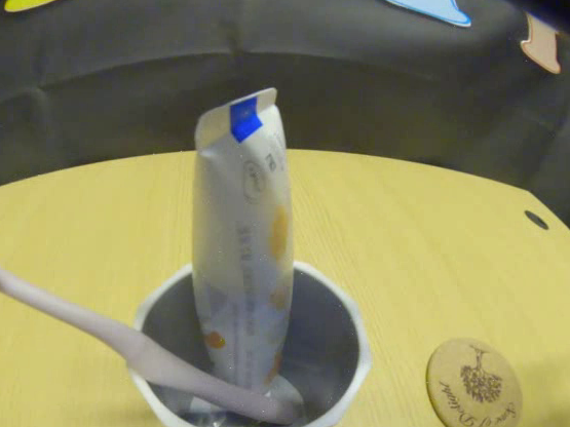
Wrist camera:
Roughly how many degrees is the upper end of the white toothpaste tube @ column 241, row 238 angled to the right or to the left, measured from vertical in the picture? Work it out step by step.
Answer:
Ends: upper column 241, row 88; lower column 241, row 390
Result: 0°
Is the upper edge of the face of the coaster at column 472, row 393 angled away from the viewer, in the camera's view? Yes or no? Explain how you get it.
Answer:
Normal (right, down, forward): [0.12, -0.83, -0.55]
Result: yes
